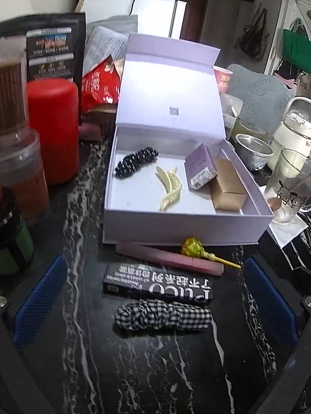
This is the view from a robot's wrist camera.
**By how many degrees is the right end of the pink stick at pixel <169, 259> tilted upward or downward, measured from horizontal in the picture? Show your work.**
Ends: right <223, 270>; left <116, 246>
Result: 13° downward

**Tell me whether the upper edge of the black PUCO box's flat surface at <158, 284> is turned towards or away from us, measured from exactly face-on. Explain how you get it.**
Normal (right, down, forward): x=0.16, y=-0.71, z=-0.69
Result: Away from us

